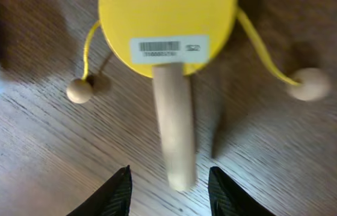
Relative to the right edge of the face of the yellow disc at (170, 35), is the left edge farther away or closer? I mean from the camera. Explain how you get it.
Normal (right, down, forward): (-0.21, 0.45, -0.87)
Result: farther away
